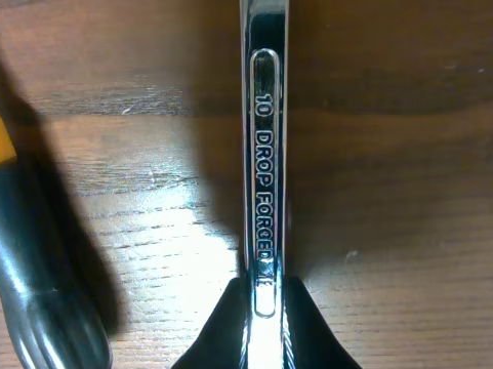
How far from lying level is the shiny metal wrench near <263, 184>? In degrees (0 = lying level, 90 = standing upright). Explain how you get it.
Ends: upper <261, 0>; lower <265, 368>
Axis, lower to upper (right, down, forward): x=-0.03, y=-0.94, z=-0.35
Up: x=-0.09, y=0.41, z=-0.91
Result: 4°
